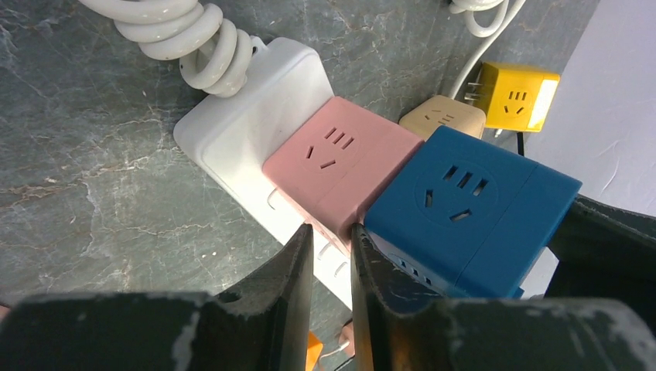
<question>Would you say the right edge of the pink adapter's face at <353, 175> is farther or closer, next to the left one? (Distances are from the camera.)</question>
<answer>Closer</answer>
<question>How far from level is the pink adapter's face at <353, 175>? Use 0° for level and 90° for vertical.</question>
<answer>89 degrees</answer>
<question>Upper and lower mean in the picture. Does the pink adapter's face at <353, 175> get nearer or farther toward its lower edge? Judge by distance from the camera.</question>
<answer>Nearer</answer>
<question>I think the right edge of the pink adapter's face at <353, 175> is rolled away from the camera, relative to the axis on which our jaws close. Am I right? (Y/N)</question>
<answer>N</answer>
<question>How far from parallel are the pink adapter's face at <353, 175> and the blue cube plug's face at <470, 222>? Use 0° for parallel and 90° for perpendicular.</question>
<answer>2 degrees</answer>
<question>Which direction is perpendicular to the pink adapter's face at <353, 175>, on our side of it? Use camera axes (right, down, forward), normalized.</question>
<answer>(-0.32, -0.49, -0.81)</answer>
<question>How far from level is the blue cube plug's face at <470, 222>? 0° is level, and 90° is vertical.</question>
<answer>88 degrees</answer>
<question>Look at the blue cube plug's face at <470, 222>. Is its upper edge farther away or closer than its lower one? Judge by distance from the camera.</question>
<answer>Farther away</answer>
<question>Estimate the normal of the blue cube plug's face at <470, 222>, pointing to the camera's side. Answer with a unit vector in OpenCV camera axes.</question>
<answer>(-0.29, -0.51, -0.81)</answer>
